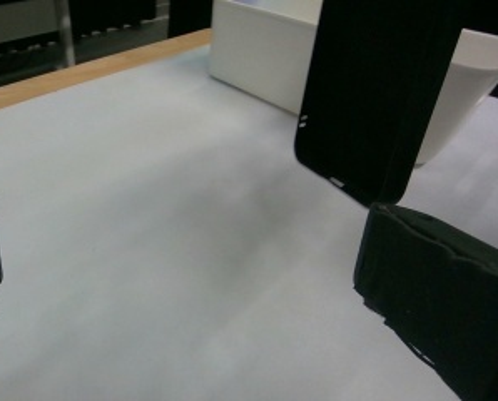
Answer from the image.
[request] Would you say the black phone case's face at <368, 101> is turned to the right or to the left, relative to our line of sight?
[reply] left
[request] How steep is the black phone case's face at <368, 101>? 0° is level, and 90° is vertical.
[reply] 85 degrees
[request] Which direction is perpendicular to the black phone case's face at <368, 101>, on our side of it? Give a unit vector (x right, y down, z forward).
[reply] x=-0.78, y=0.18, z=-0.59
